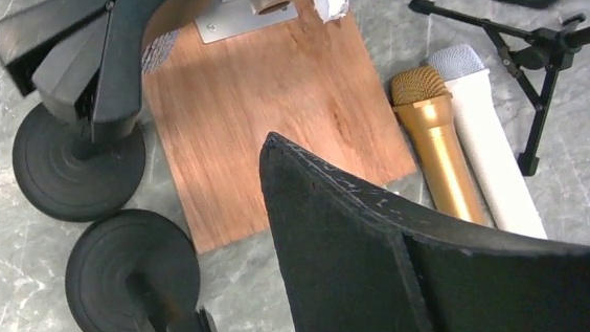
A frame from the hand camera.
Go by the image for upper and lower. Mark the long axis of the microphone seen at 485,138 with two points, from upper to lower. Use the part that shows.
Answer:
452,46 and 522,240
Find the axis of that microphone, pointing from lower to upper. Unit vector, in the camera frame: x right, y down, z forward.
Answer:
[-0.29, -0.93, -0.24]
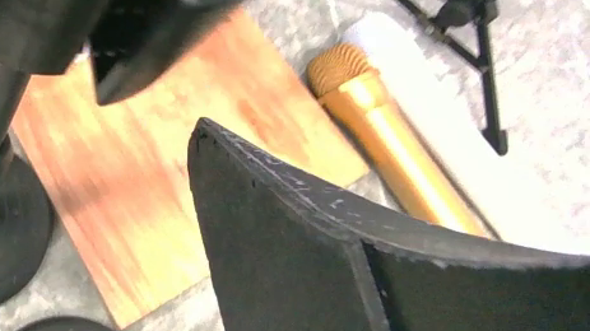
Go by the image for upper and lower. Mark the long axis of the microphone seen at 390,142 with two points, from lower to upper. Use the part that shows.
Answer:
468,247 and 323,52
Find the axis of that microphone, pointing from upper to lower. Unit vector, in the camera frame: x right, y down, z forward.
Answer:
[0.52, 0.85, 0.08]
